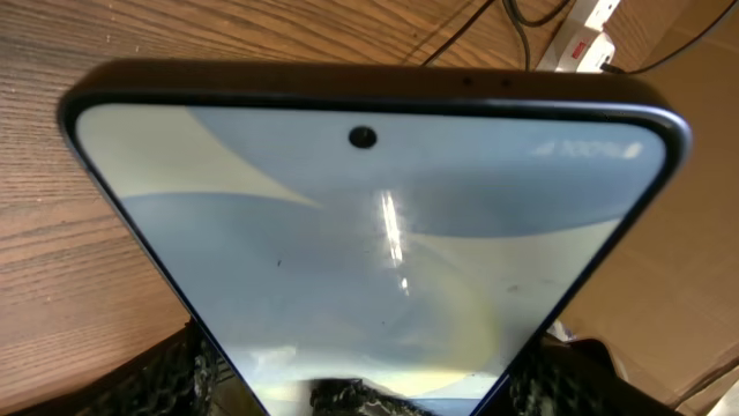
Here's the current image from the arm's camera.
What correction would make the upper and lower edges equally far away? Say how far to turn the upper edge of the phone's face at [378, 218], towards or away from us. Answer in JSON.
{"turn": "away", "degrees": 44}
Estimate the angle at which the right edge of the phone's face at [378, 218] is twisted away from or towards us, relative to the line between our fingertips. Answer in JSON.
{"direction": "towards", "degrees": 2}
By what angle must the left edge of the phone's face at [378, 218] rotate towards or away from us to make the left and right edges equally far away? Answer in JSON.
{"turn": "towards", "degrees": 2}
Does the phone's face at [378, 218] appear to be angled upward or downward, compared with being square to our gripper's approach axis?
down
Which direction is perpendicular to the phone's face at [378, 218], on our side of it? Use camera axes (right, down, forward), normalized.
(-0.04, 0.67, -0.74)
